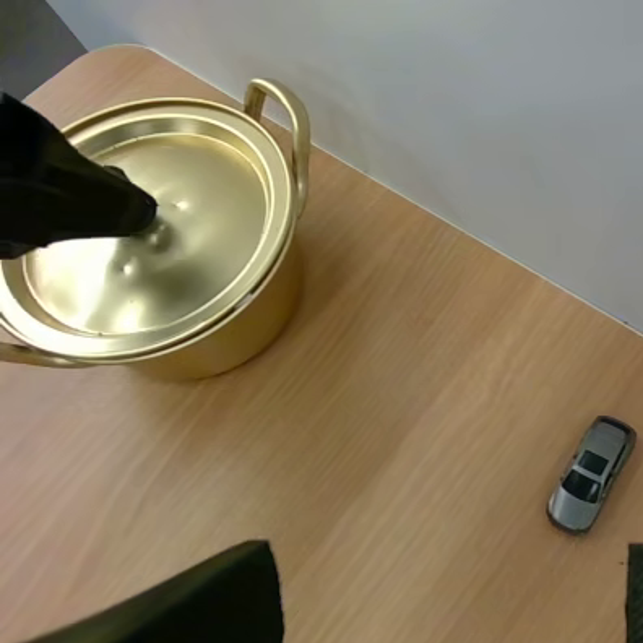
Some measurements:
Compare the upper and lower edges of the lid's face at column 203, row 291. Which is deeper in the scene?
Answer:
The upper edge
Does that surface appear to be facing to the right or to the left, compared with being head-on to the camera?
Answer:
To the left
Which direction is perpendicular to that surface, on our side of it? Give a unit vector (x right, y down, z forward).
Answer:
[-0.29, -0.49, -0.82]
